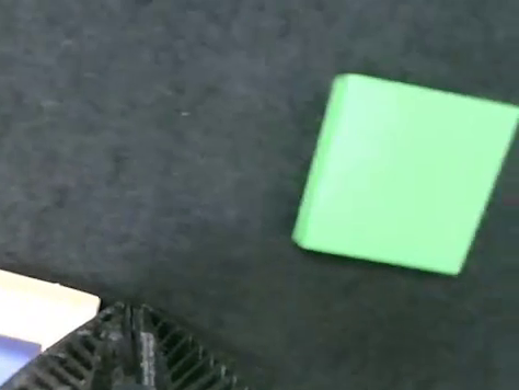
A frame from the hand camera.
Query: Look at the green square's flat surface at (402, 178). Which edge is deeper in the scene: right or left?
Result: The right edge
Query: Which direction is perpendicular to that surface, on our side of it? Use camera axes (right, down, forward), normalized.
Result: [0.18, 0.18, -0.97]
